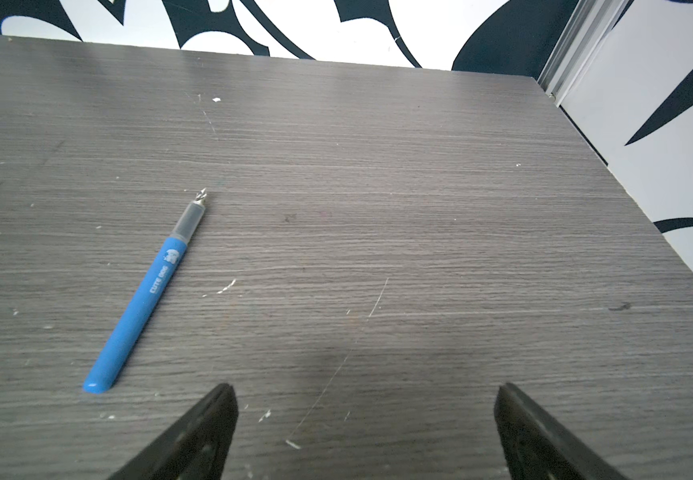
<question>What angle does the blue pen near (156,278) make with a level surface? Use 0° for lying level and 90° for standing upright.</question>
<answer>0°</answer>
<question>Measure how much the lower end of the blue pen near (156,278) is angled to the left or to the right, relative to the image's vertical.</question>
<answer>to the left by 29°</answer>
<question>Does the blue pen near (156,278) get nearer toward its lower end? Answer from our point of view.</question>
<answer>yes</answer>
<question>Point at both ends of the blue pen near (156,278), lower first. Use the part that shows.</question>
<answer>(92,393) and (206,189)</answer>
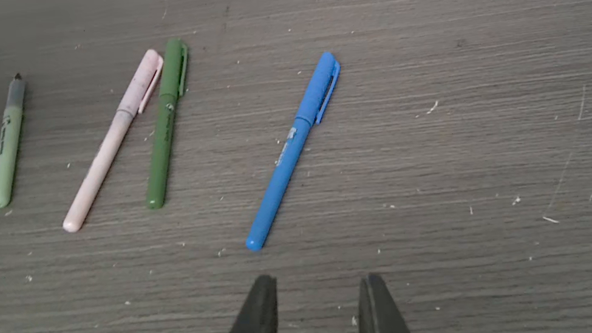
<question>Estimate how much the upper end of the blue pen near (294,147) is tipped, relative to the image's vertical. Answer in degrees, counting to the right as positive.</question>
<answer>24</answer>
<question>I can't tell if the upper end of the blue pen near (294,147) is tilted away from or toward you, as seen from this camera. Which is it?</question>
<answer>away from me</answer>
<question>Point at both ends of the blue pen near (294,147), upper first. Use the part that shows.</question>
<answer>(334,55) and (249,249)</answer>
